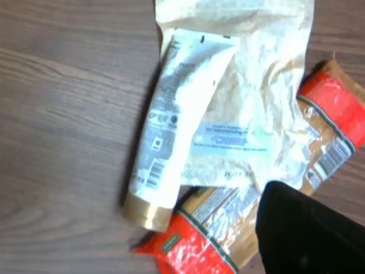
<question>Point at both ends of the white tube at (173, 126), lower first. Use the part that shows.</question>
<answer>(137, 224) and (207, 30)</answer>
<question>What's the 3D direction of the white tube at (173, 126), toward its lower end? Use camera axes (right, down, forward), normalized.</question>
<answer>[-0.34, 0.94, -0.08]</answer>
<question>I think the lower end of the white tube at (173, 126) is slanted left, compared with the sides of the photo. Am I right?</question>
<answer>yes</answer>
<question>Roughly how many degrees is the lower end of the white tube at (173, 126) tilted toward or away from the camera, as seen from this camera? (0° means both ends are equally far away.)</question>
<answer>toward the camera by 6 degrees</answer>
